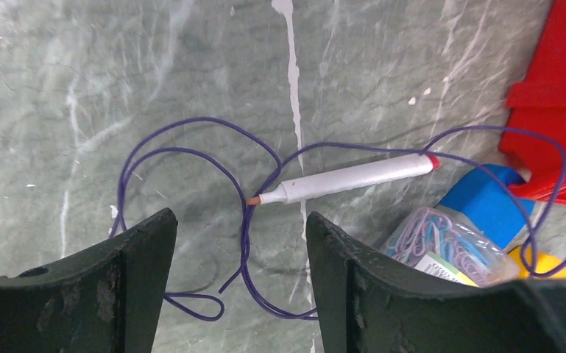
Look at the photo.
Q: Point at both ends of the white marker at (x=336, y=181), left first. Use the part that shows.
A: (x=247, y=201) and (x=438, y=158)
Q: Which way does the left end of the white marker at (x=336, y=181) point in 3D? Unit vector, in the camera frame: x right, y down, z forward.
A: x=-0.95, y=0.21, z=-0.22
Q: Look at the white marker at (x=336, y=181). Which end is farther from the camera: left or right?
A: the right end
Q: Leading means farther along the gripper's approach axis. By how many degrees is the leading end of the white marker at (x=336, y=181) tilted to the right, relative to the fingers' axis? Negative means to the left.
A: 75
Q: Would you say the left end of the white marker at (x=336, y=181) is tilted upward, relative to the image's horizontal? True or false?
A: false
